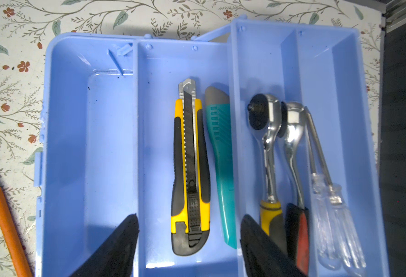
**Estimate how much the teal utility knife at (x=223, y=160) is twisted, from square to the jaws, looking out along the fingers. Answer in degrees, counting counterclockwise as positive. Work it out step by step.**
Ends: upper (x=215, y=85); lower (x=231, y=248)
Axis, lower to upper (right, down, forward): x=-0.10, y=-0.99, z=-0.01
Fingers: x=-0.08, y=-0.47, z=0.88
Result: 6

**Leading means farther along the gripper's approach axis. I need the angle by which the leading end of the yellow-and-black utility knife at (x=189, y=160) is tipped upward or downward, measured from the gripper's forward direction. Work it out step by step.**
Ends: upper (x=187, y=78); lower (x=192, y=255)
Axis, lower to upper (right, down, forward): x=-0.04, y=-0.99, z=0.12
Fingers: x=-0.08, y=-0.47, z=0.88
Result: up by 55°

